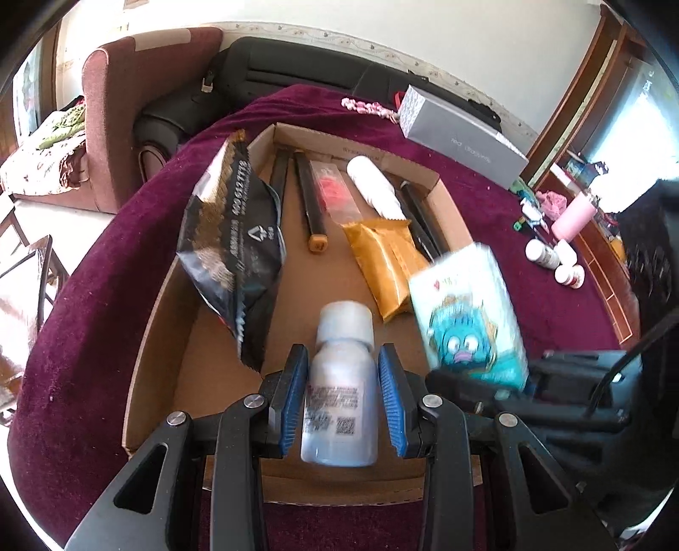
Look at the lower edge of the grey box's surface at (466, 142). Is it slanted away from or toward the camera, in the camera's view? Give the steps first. Normal (right, down, forward): [-0.08, 0.77, -0.63]
Result: away
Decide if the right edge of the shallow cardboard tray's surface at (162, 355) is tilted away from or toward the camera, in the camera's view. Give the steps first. Normal (right, down, forward): [0.99, 0.08, 0.08]
Result: away
